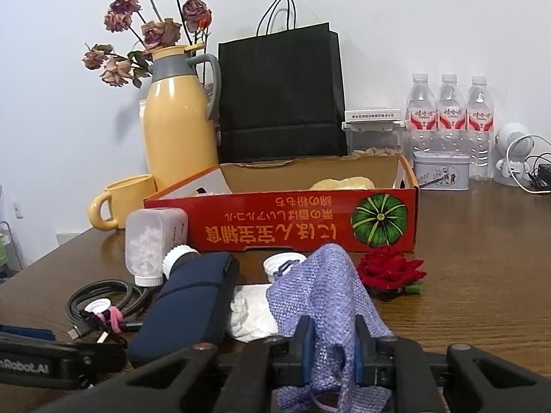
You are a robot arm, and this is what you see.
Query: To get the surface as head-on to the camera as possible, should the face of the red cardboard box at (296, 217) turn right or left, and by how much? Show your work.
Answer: Normal (right, down, forward): (-0.27, 0.34, -0.90)
Result: Turn it right by 13 degrees
